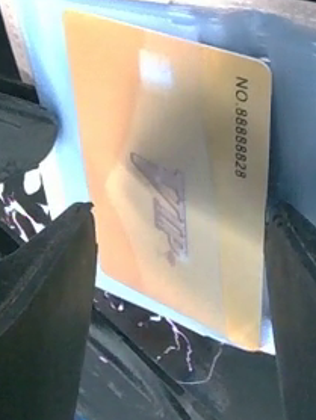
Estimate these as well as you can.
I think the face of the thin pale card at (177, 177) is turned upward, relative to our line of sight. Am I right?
no
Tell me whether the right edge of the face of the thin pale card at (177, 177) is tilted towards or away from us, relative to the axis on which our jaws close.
towards
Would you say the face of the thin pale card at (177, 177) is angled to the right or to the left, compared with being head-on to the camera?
left
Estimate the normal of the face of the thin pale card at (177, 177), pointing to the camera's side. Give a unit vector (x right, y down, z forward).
x=-0.58, y=0.55, z=-0.60
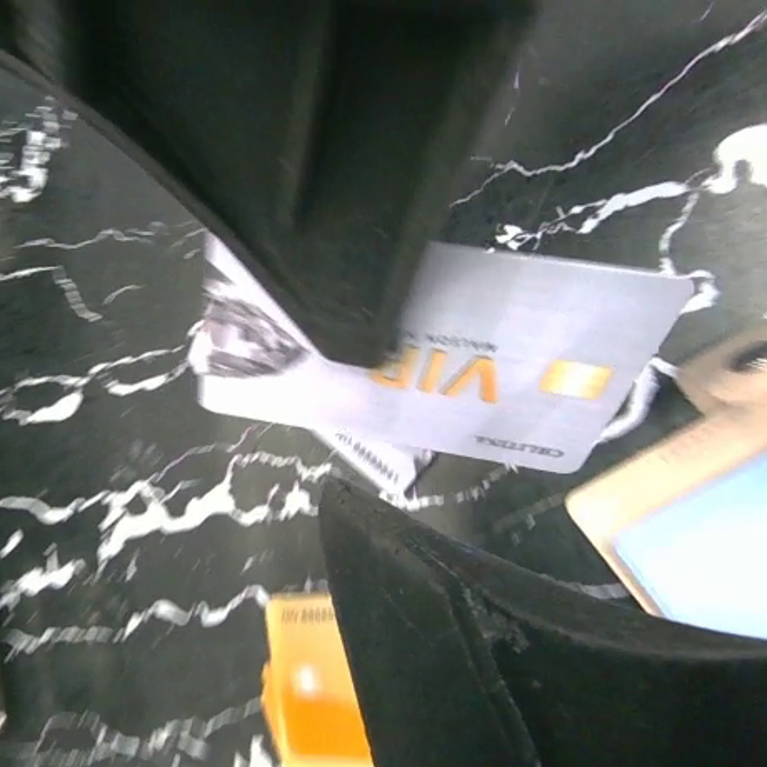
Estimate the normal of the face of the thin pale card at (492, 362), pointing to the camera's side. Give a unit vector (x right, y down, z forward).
x=-0.03, y=0.66, z=-0.75
